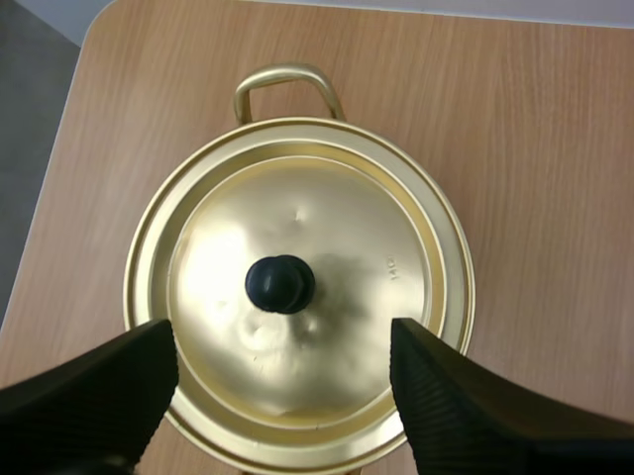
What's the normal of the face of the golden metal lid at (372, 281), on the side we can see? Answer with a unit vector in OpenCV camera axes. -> x=-0.15, y=-0.15, z=-0.98
